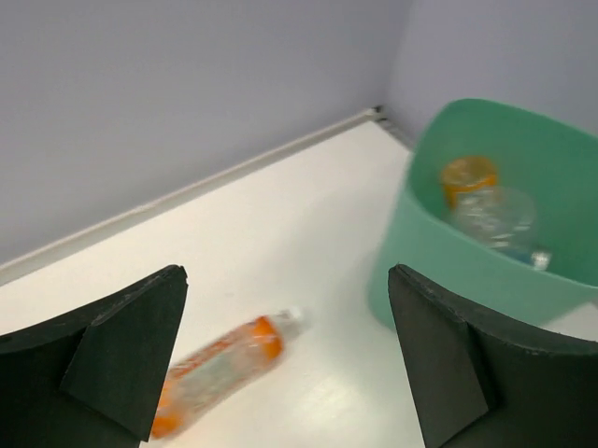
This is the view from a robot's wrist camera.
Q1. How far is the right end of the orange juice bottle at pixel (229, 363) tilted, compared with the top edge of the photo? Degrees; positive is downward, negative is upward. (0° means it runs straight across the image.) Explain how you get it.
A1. Ends: right (300, 309); left (146, 426)
Result: -37

